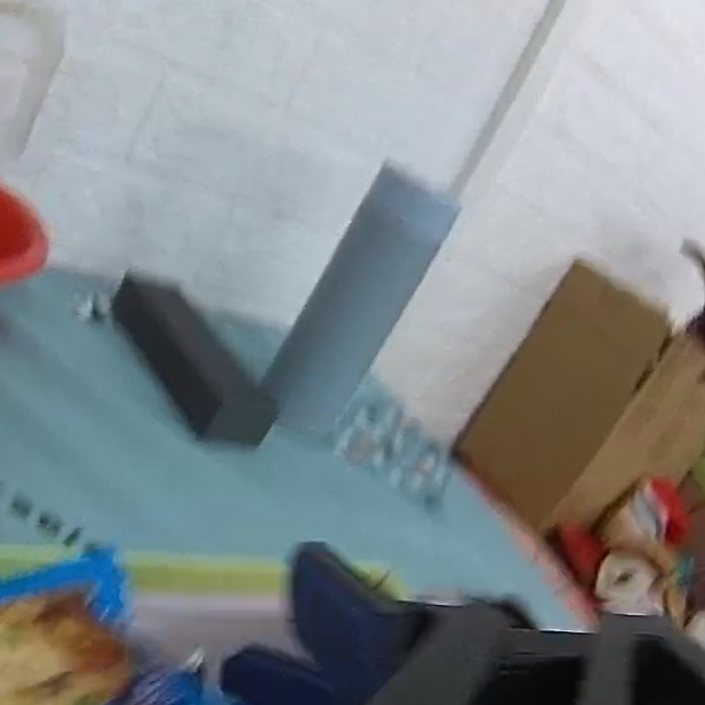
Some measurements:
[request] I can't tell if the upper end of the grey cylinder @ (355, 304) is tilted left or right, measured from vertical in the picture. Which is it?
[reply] right
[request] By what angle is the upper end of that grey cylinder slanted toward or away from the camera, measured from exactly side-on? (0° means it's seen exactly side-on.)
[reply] 14 deg toward the camera
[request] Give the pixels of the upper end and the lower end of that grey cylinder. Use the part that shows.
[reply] (423, 184) and (283, 423)
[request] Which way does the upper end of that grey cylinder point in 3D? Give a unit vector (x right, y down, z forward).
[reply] (0.51, -0.82, -0.28)
